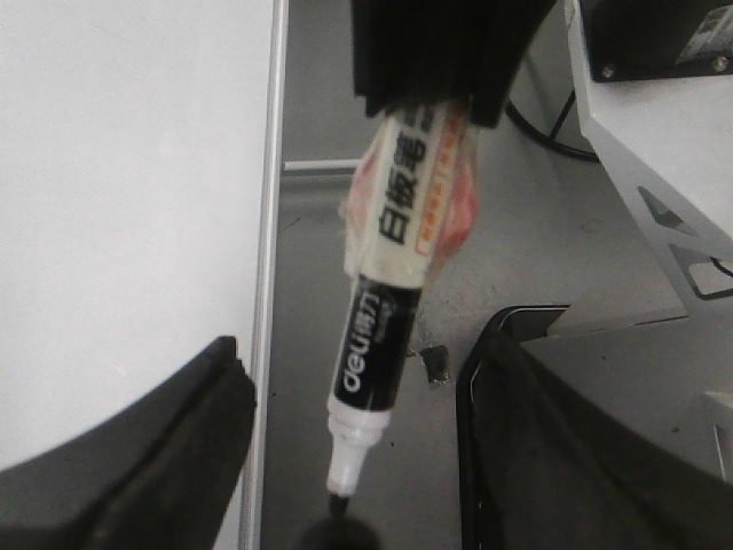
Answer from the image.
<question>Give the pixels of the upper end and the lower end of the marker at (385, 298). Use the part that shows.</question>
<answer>(431, 97) and (336, 513)</answer>
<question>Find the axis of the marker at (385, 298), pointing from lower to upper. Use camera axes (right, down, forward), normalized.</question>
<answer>[0.21, -0.96, -0.19]</answer>
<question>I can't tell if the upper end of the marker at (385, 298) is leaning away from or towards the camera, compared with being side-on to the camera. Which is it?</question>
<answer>towards</answer>
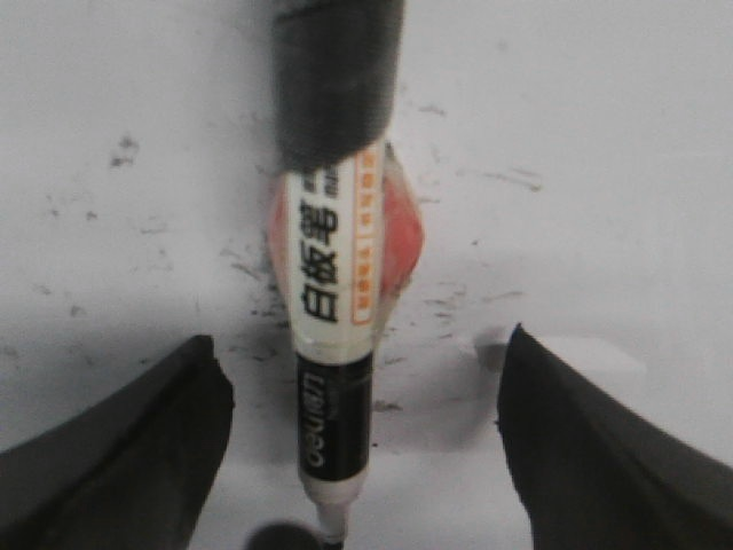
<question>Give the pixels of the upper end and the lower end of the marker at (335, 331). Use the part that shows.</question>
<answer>(336, 137) and (334, 548)</answer>
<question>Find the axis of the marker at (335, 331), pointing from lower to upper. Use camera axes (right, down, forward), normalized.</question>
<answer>[0.03, -0.88, -0.48]</answer>
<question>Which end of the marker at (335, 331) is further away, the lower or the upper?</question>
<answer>lower</answer>
